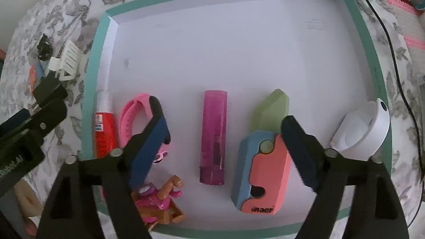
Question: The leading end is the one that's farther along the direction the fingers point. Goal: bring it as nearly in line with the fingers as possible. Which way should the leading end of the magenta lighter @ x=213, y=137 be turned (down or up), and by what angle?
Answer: Turn it down by 57 degrees.

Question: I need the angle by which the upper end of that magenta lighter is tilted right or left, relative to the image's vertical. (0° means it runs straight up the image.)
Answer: Right by 1 degree.

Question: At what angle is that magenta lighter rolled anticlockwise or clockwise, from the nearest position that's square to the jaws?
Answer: Clockwise by 1 degree.

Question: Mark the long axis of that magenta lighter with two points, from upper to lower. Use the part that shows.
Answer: x=215, y=90 and x=213, y=185

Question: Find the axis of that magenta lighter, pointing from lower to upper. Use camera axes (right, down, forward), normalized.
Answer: [0.03, -1.00, 0.03]

